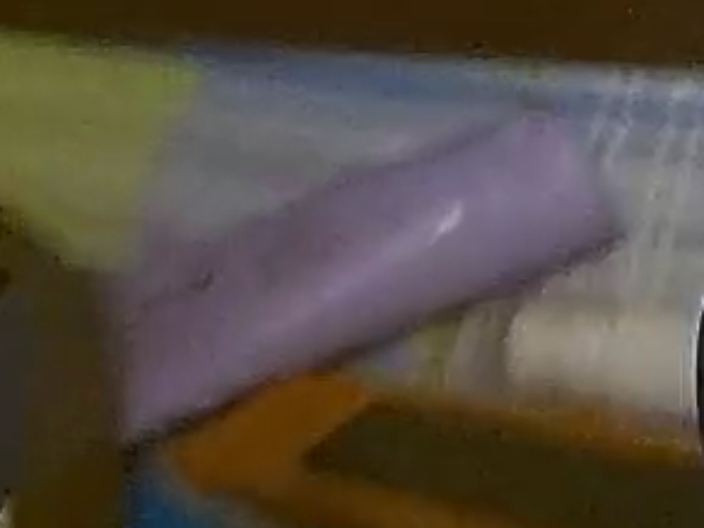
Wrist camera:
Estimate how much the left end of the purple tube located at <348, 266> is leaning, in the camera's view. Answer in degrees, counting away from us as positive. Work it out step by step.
Ends: left <98, 361>; right <596, 164>
Axis, right to left (right, down, forward): (-0.92, 0.37, 0.15)
Result: 9
